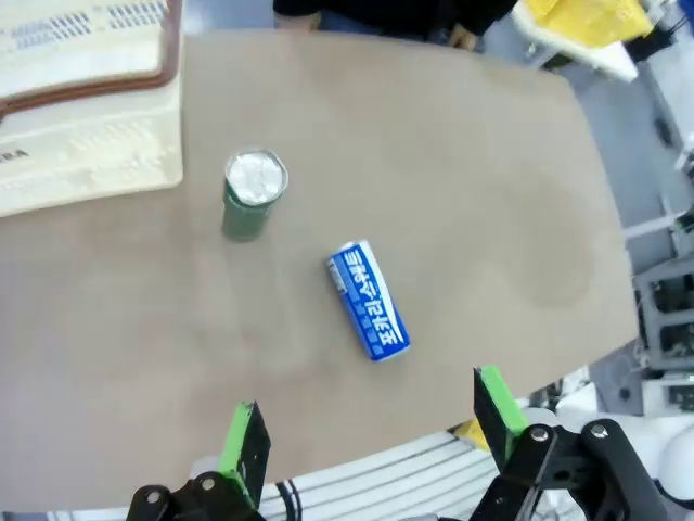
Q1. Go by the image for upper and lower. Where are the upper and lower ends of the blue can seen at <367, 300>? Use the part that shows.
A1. <344, 245> and <390, 356>

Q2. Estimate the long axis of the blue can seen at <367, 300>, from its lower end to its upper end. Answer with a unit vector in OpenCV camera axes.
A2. [-0.38, -0.92, 0.04]

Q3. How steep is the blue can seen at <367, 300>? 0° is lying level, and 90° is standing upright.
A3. 2°

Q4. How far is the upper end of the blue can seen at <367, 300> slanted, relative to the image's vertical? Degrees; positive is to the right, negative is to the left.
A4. -22

